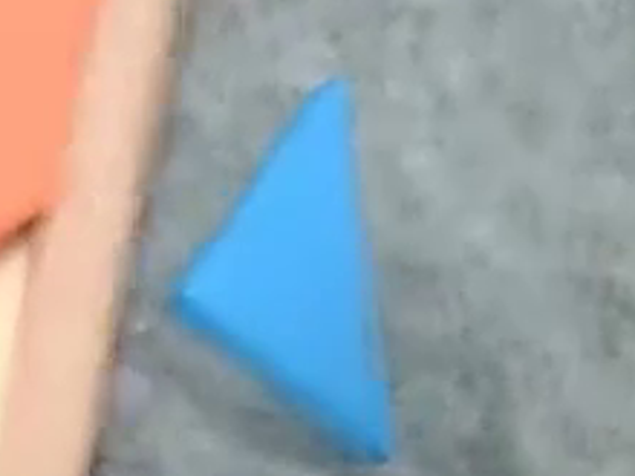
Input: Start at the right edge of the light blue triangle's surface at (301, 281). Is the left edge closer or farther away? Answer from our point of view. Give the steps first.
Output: Normal (right, down, forward): (0.38, -0.24, -0.89)
Result: closer
